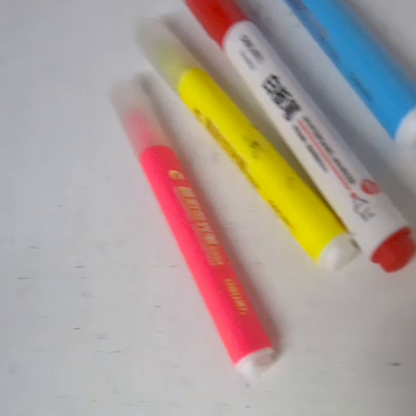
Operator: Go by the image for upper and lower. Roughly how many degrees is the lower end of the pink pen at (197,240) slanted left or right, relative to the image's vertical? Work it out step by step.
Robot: Ends: lower (263,373); upper (120,83)
Result: 26° right
